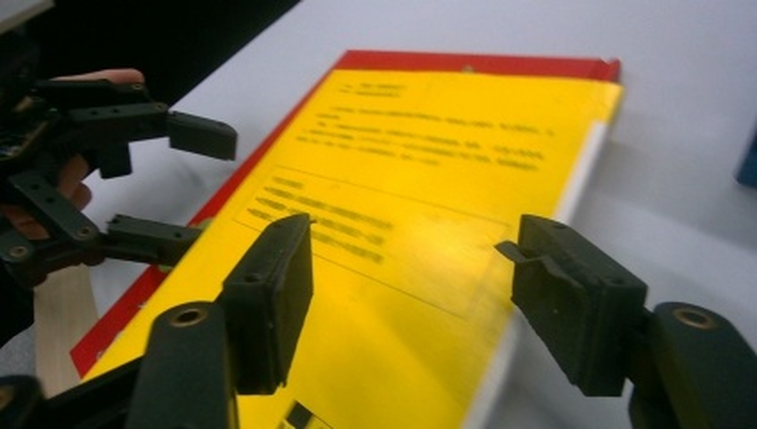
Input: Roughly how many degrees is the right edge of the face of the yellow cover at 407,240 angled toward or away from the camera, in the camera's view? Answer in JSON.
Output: {"direction": "toward", "degrees": 18}
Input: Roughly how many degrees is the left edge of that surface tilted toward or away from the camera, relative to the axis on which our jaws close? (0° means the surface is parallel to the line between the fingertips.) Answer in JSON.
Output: {"direction": "away", "degrees": 20}
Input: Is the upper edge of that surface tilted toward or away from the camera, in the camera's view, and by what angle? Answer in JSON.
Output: {"direction": "away", "degrees": 31}
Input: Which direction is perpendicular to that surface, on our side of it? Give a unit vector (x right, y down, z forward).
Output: [-0.34, -0.54, -0.77]
